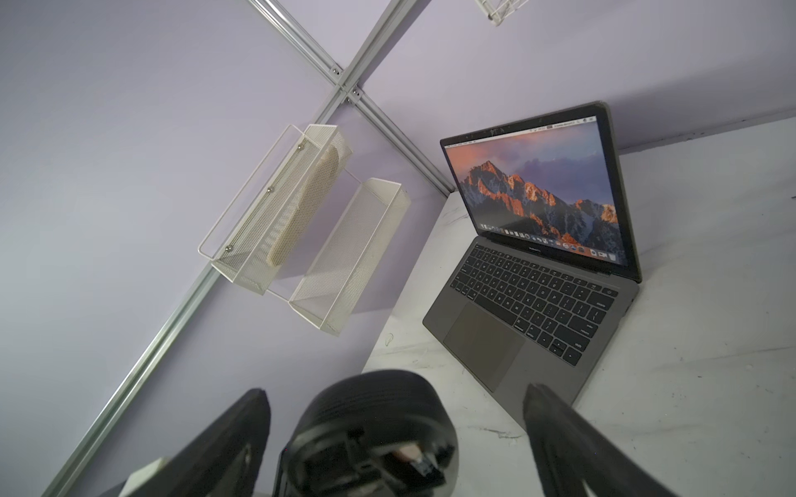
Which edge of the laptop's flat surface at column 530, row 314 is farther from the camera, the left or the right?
Left.
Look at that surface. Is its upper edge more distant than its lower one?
Yep.
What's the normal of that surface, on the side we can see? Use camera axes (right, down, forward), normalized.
[-0.74, -0.53, -0.42]
